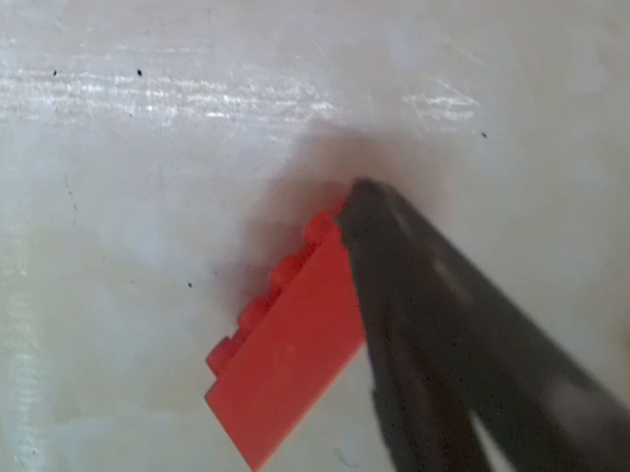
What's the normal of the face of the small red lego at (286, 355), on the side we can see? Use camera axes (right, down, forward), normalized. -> x=-0.10, y=0.39, z=-0.92
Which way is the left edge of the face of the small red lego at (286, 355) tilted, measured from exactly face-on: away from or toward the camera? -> Away.
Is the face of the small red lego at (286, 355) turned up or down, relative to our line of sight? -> Down.
